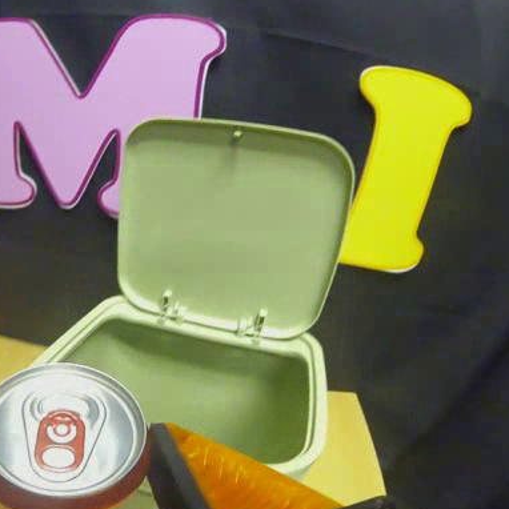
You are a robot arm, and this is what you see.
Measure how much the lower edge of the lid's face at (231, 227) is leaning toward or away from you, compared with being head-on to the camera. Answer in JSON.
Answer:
{"direction": "away", "degrees": 18}
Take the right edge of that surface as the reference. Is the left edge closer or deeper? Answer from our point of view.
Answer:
deeper
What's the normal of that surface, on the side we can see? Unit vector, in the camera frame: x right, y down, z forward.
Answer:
x=-0.14, y=0.36, z=-0.92
